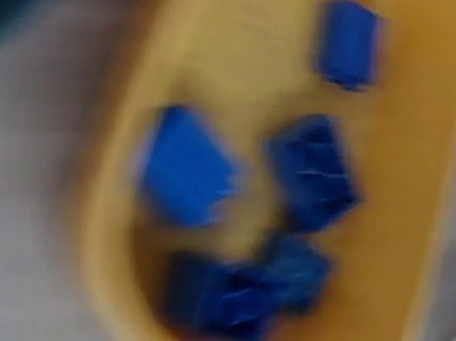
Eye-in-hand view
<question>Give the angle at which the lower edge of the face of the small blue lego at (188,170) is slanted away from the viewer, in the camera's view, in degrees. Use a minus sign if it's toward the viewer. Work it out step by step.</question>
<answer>Normal (right, down, forward): (0.54, 0.00, -0.84)
Result: 0</answer>
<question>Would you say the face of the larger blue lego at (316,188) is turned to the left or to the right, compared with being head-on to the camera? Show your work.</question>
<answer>Normal (right, down, forward): (0.31, 0.06, -0.95)
Result: Right.</answer>
